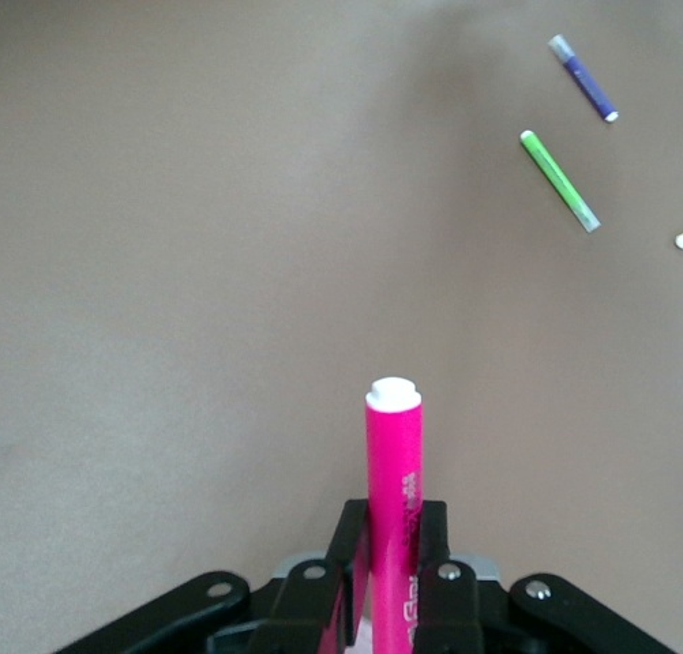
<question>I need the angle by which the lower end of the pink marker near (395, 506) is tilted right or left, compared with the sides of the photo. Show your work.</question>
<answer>Ends: lower (394, 653); upper (396, 378)
Result: 0°</answer>
